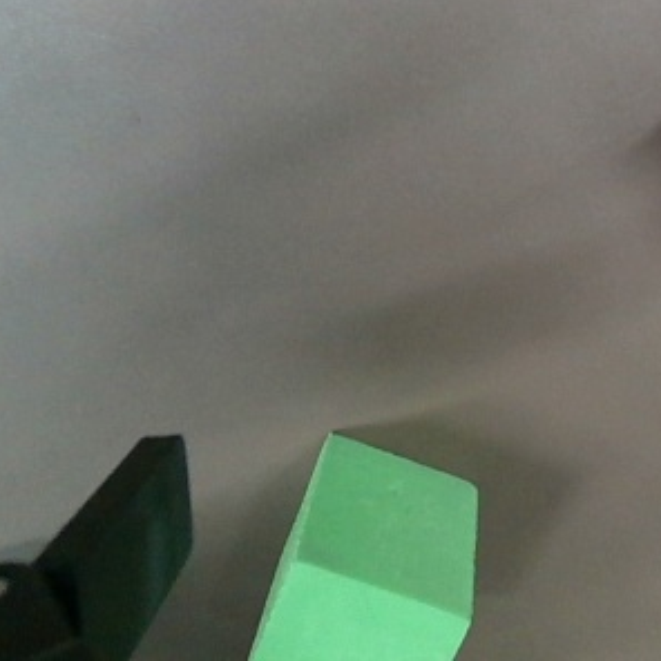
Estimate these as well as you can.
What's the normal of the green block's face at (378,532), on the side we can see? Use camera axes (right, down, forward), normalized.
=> [0.33, -0.78, -0.54]
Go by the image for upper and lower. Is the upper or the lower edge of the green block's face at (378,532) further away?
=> The upper edge.
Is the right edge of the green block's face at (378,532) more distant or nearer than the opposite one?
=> More distant.
